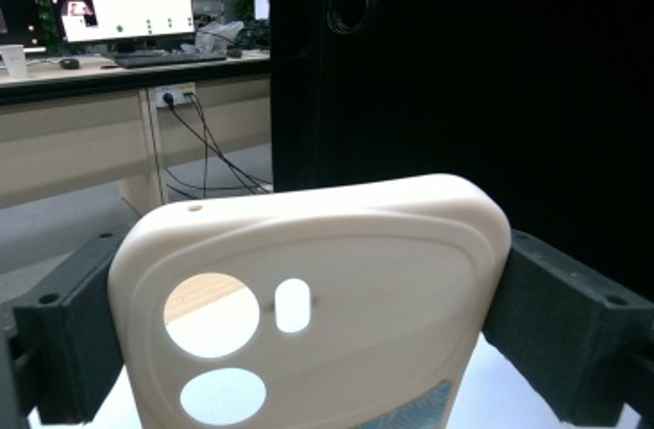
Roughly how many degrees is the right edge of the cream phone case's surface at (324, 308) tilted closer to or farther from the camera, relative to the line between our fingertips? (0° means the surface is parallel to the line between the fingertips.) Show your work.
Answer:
Normal (right, down, forward): [0.25, 0.35, -0.90]
Line between the fingertips: [0.99, 0.00, 0.13]
Result: 7° farther
